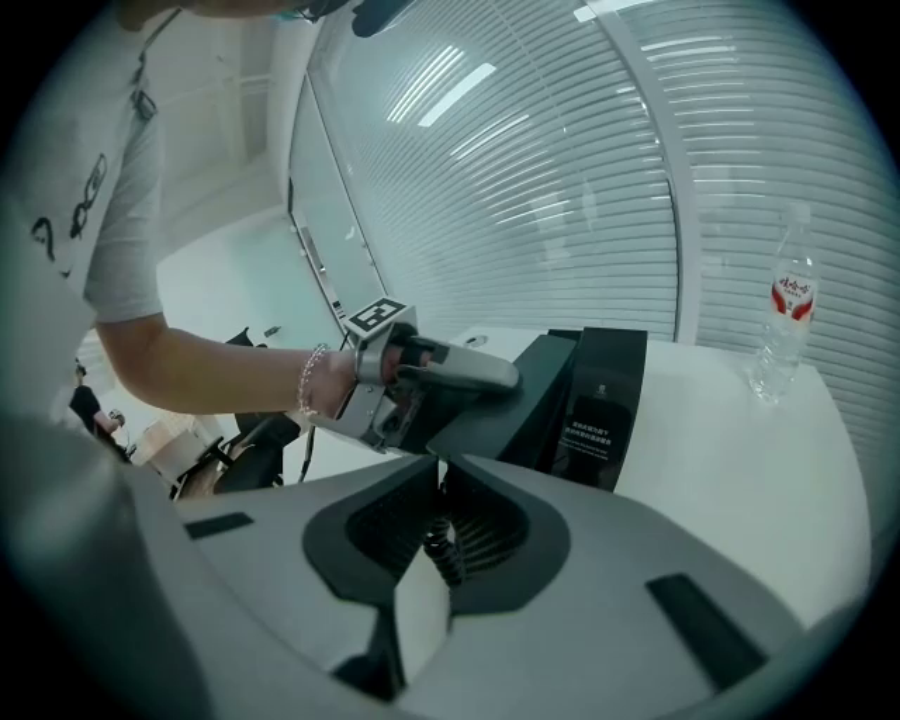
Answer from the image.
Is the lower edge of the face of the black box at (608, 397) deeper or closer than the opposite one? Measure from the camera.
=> closer
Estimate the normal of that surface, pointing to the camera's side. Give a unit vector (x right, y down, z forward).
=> x=-0.53, y=-0.55, z=-0.65
